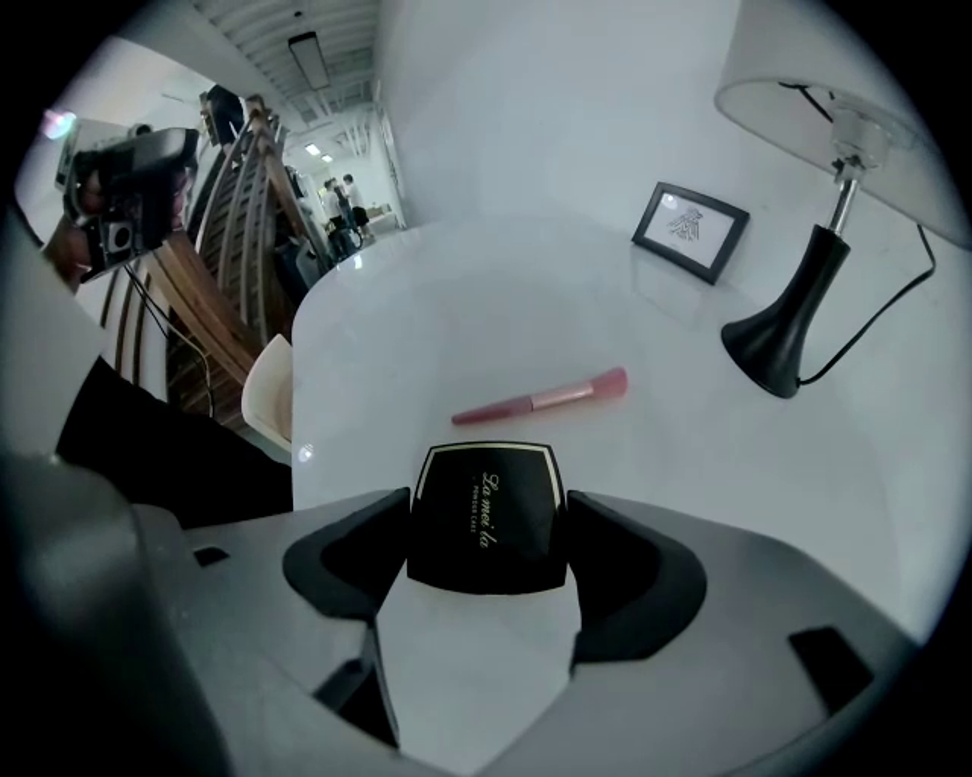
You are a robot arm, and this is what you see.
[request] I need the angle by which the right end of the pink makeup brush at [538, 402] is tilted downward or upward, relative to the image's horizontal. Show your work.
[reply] Ends: right [628, 379]; left [451, 421]
Result: Up by 13°
